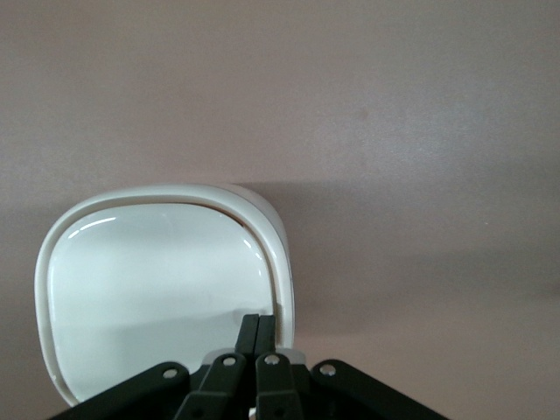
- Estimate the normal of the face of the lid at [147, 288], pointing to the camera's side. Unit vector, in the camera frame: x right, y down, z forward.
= x=-0.02, y=0.20, z=-0.98
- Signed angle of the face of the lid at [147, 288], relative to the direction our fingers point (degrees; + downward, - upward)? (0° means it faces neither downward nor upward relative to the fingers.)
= 4
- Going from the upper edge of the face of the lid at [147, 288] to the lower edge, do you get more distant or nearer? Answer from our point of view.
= More distant
